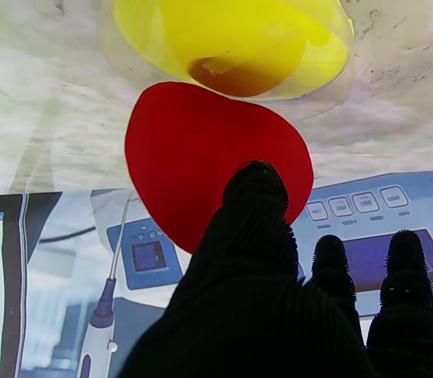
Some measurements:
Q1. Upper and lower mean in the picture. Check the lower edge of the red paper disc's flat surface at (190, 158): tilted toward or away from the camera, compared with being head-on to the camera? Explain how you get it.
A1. Normal (right, down, forward): x=0.15, y=-0.09, z=-0.98
Result: Toward

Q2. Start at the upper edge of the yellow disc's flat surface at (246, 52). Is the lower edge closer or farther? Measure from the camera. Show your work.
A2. Normal (right, down, forward): x=-0.05, y=0.98, z=-0.18
Result: Farther

